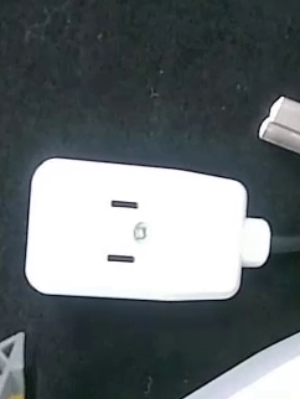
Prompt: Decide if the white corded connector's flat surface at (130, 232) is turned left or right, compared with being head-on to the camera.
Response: Right

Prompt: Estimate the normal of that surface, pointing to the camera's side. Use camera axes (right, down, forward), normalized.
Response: (0.32, -0.02, -0.95)

